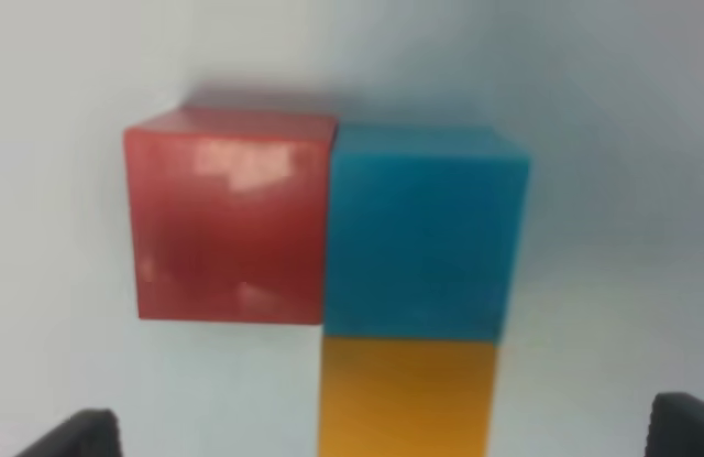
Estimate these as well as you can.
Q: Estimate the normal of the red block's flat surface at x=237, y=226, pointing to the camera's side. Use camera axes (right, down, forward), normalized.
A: x=0.02, y=0.29, z=-0.96
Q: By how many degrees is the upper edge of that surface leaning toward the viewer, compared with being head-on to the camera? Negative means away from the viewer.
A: 17
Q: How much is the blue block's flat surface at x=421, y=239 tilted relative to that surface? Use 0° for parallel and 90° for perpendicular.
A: 2°
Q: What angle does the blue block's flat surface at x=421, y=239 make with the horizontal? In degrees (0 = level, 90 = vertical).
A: 0°
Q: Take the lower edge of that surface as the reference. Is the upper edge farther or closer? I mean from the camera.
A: Closer
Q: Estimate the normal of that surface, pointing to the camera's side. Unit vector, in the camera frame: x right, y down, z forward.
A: x=-0.01, y=0.29, z=-0.96
